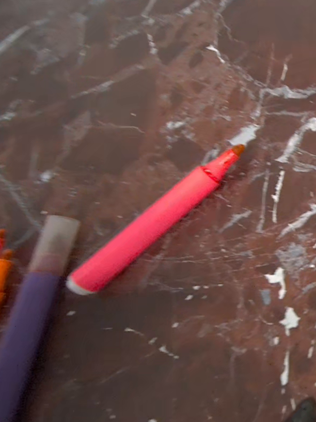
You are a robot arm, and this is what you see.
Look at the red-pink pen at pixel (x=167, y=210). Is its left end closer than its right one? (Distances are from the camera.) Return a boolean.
false

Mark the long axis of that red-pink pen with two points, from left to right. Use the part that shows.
(x=72, y=291) and (x=244, y=146)

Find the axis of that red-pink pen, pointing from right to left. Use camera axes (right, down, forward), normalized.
[-0.66, 0.65, 0.37]

